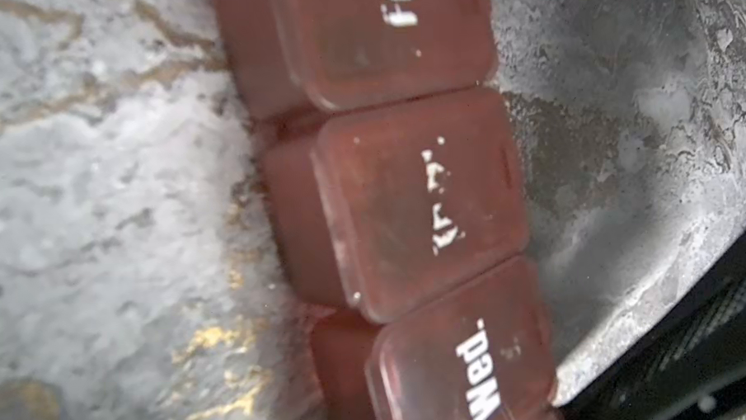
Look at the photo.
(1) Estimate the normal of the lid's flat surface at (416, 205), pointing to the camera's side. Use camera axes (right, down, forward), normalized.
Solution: [0.52, -0.05, -0.85]
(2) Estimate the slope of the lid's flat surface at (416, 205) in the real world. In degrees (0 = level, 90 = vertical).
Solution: 4 deg
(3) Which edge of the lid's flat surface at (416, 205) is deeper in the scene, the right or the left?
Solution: right
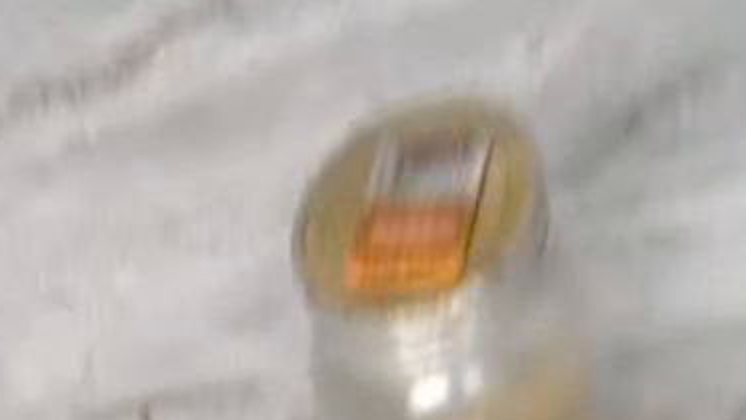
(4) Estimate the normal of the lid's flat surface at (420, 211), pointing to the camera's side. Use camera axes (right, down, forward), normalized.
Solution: [-0.28, -0.61, -0.74]
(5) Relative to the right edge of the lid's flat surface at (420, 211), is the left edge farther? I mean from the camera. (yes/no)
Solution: yes
